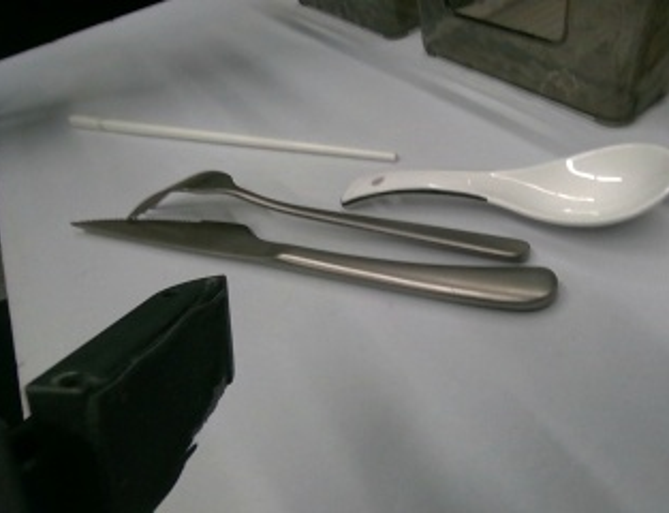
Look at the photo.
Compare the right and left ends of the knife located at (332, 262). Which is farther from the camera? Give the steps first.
Ends: right (554, 302); left (75, 215)
Axis, left to right (right, down, forward): (0.85, 0.15, -0.50)
Result: the left end
